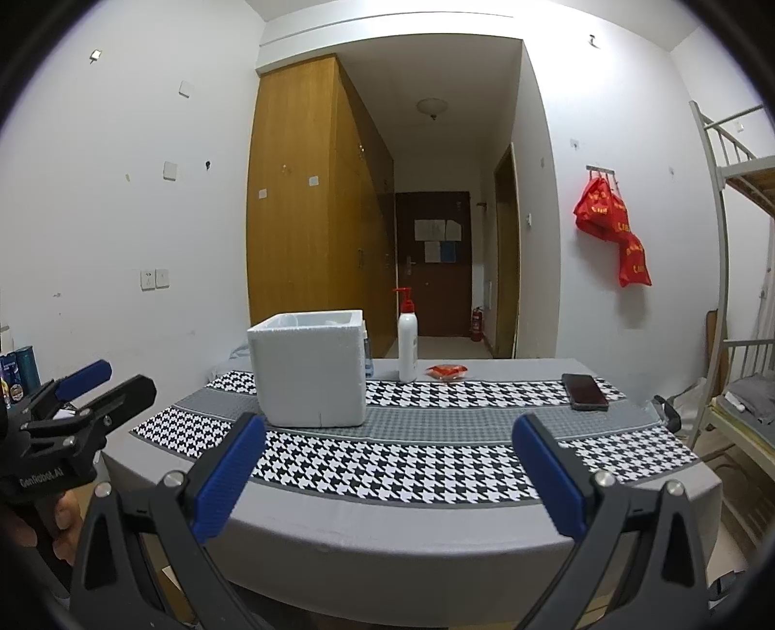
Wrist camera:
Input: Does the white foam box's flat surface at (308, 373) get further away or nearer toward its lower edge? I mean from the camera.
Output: Further away
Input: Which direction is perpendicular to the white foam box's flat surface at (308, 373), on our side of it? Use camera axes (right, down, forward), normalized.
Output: (0.08, 0.14, -0.99)
